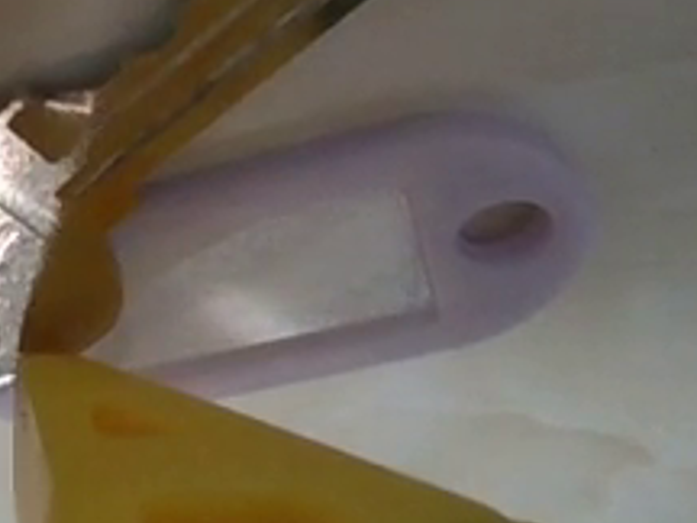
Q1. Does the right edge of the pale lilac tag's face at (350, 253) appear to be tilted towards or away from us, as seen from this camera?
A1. Away

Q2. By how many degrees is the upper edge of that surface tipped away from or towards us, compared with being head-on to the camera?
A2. Towards by 52 deg

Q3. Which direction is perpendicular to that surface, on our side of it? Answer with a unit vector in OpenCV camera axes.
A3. [0.19, 0.78, -0.60]

